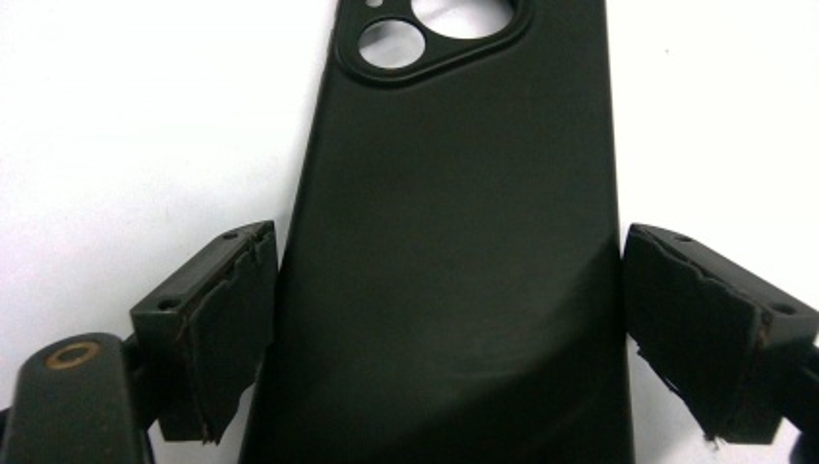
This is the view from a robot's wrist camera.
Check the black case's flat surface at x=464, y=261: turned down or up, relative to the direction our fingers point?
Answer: Up
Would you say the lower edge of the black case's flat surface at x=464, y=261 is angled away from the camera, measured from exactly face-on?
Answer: No
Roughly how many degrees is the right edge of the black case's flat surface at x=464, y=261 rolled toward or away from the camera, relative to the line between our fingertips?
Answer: Toward the camera by 2 degrees
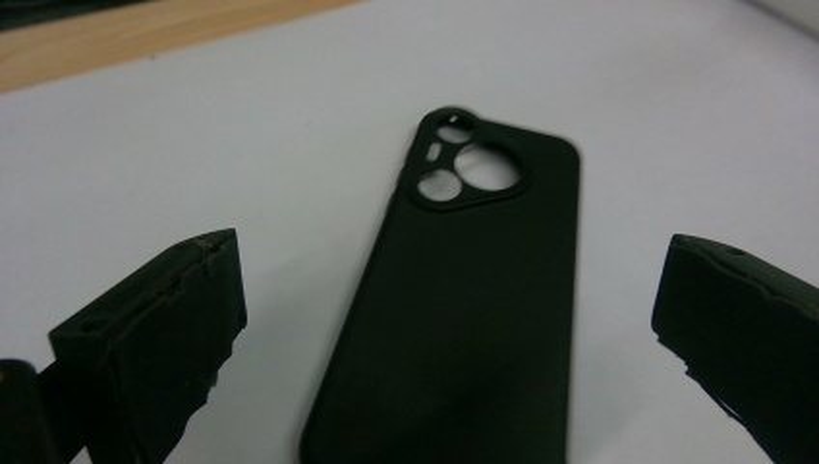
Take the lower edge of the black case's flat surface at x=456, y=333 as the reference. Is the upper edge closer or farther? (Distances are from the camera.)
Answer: Farther
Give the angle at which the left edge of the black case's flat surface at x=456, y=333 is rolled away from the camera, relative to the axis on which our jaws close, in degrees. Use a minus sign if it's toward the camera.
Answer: -4
